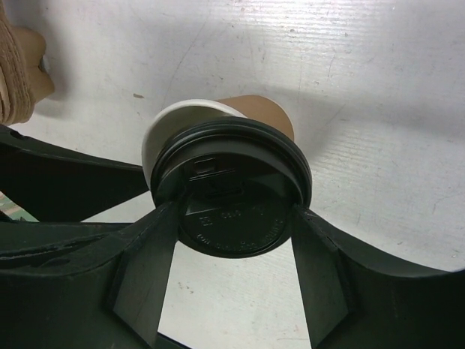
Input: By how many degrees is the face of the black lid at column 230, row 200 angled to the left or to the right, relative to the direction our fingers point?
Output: 1° left
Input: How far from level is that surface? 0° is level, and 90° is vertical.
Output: 24°
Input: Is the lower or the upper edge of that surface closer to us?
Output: upper
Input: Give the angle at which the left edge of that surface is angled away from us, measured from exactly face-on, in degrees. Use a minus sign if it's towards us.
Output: 2
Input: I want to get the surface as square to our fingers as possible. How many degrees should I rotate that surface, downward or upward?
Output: turn it 17° down
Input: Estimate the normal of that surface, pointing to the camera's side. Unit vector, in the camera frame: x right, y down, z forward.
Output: (-0.02, 0.54, -0.84)
